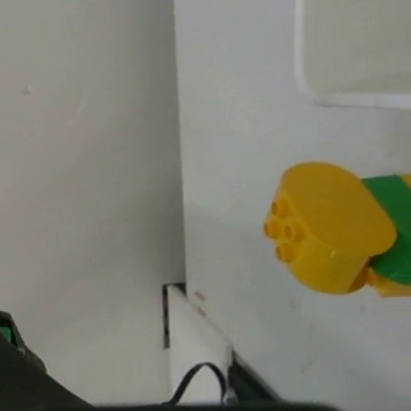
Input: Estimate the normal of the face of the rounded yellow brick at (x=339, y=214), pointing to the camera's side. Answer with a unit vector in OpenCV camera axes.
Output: x=0.16, y=-0.66, z=-0.74
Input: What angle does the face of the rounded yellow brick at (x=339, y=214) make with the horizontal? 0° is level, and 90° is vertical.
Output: 88 deg.
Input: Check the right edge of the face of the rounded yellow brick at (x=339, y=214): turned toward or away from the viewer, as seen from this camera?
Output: Away.
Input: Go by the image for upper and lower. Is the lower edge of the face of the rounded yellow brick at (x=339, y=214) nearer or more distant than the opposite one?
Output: Nearer.
